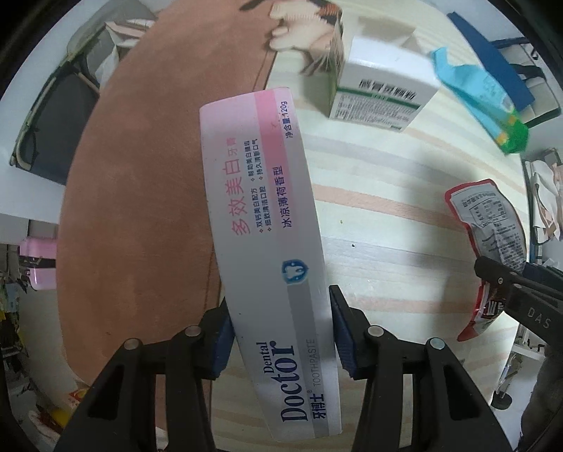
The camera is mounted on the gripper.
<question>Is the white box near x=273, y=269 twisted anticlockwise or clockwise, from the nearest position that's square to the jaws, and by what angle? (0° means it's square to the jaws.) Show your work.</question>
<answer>Ends: upper x=246, y=92; lower x=307, y=441
Axis, lower to upper (right, down, forward): (-0.16, -0.99, 0.00)
Fingers: (-0.01, -0.23, 0.97)
Result: Anticlockwise by 10 degrees</answer>
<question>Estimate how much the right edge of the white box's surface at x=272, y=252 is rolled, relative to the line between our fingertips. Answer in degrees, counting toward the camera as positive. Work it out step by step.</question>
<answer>Normal (right, down, forward): (-0.05, 0.01, -1.00)
Line between the fingertips: (1.00, 0.01, 0.01)
Result: 4</answer>
